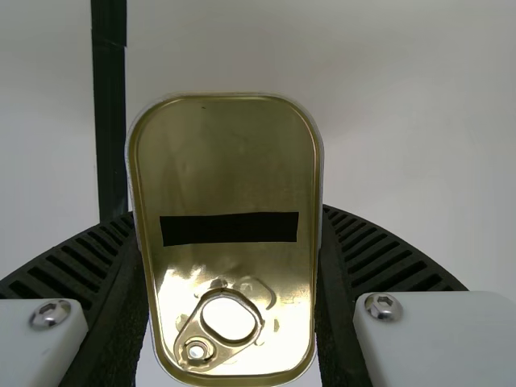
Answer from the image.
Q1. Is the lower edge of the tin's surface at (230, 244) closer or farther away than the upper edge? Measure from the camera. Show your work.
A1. Normal (right, down, forward): (0.02, 0.17, -0.98)
Result: farther away

